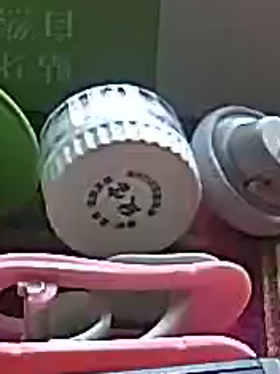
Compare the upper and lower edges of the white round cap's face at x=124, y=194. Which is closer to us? Upper
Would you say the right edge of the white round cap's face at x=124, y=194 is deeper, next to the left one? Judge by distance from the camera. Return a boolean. True
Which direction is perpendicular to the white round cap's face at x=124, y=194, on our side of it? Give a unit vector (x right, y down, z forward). x=0.17, y=0.56, z=-0.81
